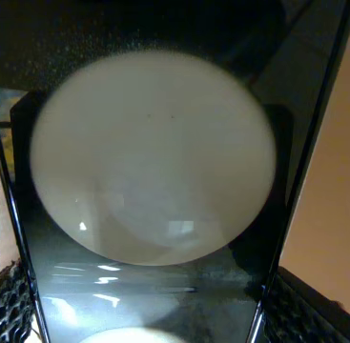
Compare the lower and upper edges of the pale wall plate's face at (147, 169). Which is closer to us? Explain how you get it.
Normal (right, down, forward): (0.05, 0.40, -0.91)
Result: upper
